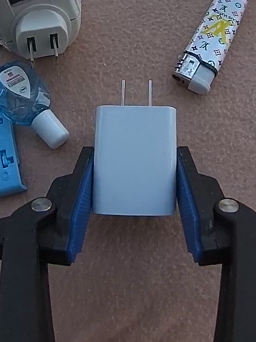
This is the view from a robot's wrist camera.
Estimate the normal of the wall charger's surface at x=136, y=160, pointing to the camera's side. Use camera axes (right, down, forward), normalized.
[0.01, -0.14, -0.99]
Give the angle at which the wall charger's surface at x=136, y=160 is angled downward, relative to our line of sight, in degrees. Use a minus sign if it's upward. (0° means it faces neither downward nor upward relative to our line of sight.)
-10
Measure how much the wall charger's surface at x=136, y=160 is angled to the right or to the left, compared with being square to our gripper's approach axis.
2 degrees right
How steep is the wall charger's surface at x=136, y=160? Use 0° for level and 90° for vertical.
2 degrees
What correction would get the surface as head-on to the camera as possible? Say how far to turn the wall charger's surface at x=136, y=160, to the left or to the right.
turn it 2 degrees left
